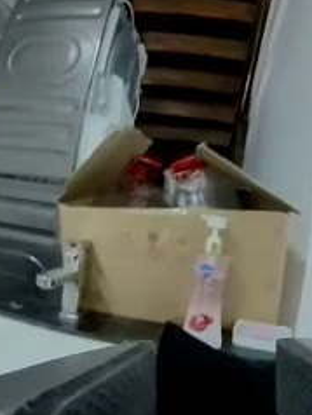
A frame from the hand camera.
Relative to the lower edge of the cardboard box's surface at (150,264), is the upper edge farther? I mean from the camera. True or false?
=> false
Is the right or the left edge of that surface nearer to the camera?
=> the right edge
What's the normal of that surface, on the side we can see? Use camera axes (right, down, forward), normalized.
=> (-0.27, 0.11, -0.96)
